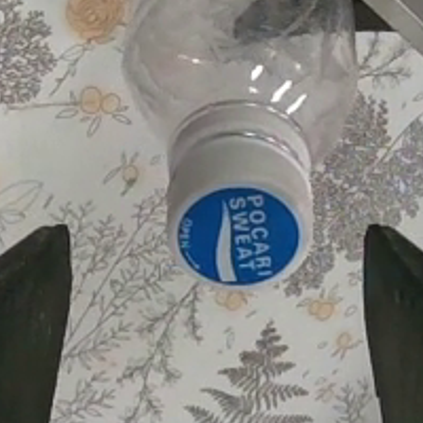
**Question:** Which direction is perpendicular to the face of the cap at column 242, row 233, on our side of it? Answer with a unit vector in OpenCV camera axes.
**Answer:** [0.01, 0.52, -0.85]

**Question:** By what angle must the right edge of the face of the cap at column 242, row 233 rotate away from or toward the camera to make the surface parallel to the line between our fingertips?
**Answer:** turn it 2 deg toward the camera

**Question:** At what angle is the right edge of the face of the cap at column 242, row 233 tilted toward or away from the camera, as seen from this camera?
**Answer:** 3 deg away

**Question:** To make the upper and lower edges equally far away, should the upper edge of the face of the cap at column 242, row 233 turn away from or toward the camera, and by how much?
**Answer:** turn it 33 deg away from the camera

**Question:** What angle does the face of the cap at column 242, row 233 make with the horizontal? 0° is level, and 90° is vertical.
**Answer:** 30 deg

